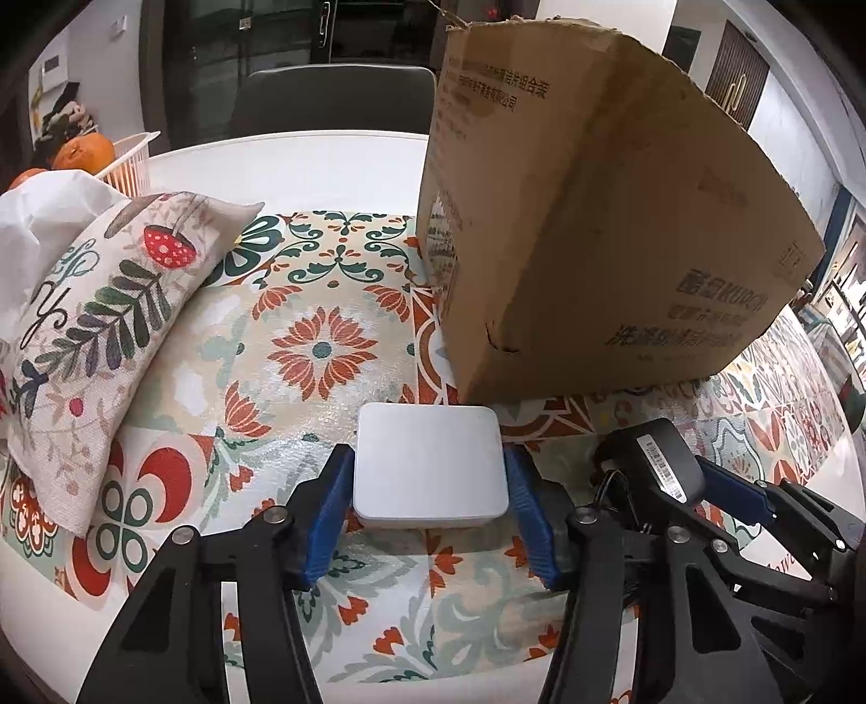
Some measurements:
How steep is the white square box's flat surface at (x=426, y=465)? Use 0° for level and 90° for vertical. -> 1 deg.
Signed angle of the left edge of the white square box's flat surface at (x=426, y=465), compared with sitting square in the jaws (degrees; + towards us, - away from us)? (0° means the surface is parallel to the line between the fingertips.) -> 7
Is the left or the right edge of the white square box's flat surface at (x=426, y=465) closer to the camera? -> Left.
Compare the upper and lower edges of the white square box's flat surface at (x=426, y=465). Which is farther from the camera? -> Upper.
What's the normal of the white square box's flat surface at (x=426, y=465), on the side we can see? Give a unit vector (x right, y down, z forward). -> x=0.15, y=-0.62, z=-0.77
